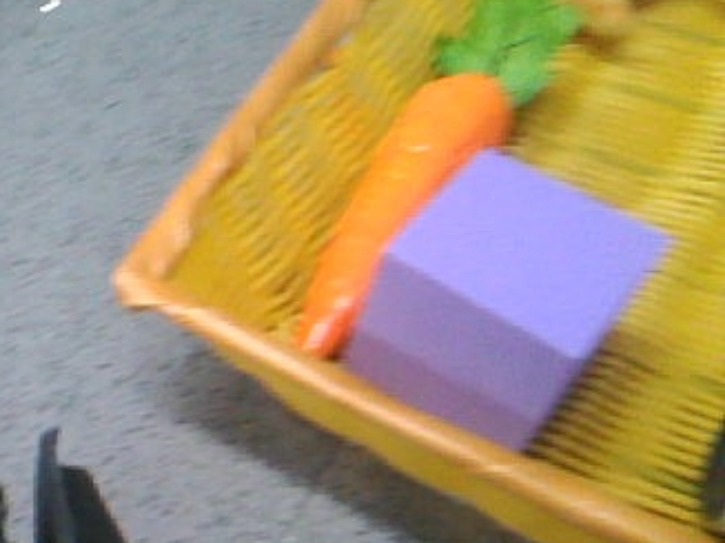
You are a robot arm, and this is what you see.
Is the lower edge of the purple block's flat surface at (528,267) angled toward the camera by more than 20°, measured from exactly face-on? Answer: Yes.
